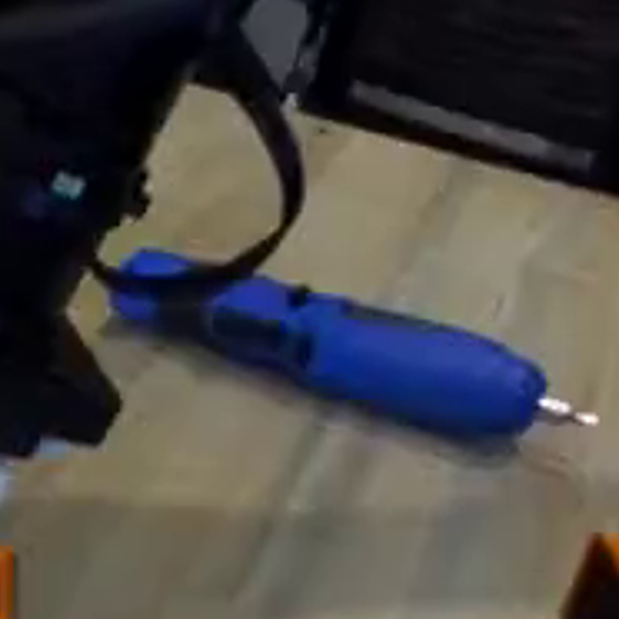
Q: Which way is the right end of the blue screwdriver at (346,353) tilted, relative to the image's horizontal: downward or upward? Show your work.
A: Ends: right (597,419); left (115,292)
Result: down
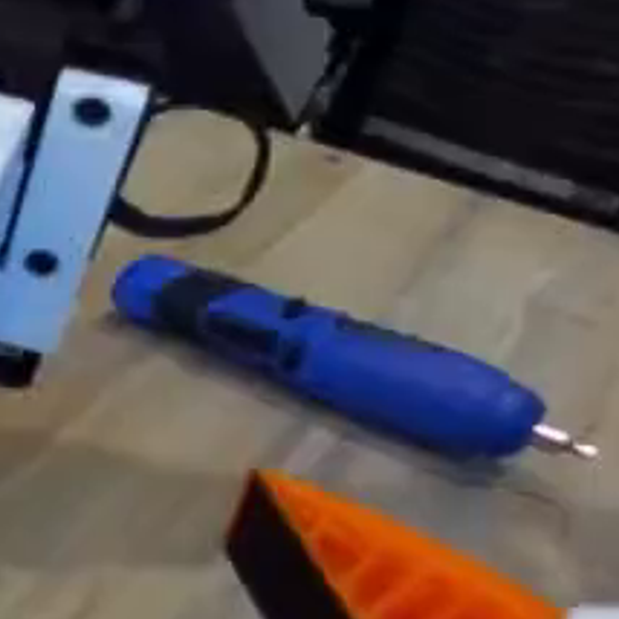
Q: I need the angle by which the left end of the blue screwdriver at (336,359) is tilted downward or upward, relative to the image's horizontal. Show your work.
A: Ends: left (118,277); right (595,458)
Result: 21° up
